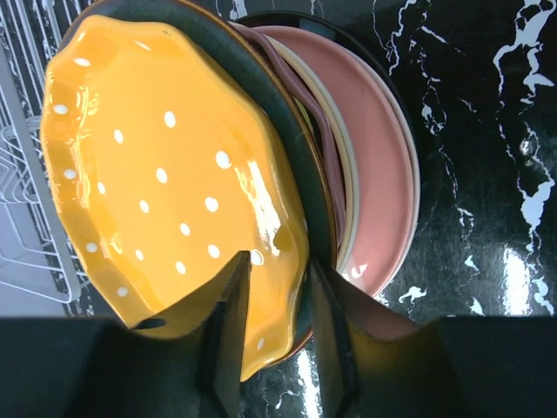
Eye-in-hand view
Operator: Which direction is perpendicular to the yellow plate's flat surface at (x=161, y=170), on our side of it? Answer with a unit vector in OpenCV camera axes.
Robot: x=-0.57, y=0.37, z=-0.74
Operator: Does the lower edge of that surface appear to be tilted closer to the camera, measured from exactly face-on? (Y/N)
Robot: N
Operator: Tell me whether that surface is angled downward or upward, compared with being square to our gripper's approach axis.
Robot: up
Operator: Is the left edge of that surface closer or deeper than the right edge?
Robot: deeper
